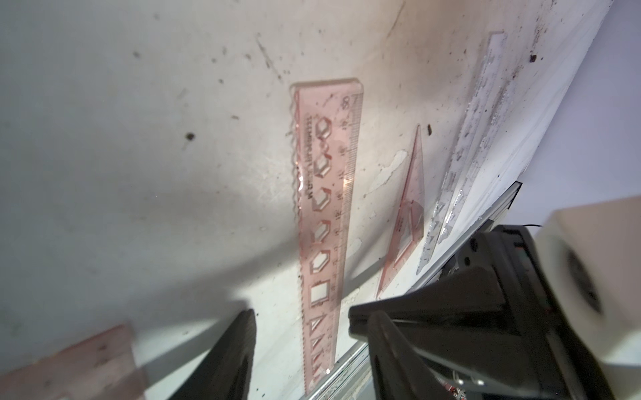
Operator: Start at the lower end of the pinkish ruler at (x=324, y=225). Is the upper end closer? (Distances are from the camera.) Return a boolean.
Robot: true
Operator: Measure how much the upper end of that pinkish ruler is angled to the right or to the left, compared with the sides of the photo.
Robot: right by 2 degrees
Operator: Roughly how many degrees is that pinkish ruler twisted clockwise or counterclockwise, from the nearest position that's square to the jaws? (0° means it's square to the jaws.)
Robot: CW by 1 degree
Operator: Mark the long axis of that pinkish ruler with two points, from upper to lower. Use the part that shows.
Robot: (x=330, y=79) and (x=316, y=393)
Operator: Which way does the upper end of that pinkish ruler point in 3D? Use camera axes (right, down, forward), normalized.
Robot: (0.03, -0.85, -0.53)
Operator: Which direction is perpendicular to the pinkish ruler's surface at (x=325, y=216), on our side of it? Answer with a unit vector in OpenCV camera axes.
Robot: (0.64, 0.43, -0.64)
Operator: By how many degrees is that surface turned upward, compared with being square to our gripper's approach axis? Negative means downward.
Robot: -6
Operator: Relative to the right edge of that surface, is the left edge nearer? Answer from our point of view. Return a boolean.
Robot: true
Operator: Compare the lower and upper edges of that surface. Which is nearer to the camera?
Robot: upper
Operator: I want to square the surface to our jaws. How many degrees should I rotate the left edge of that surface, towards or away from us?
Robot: turn it away from us by 39 degrees
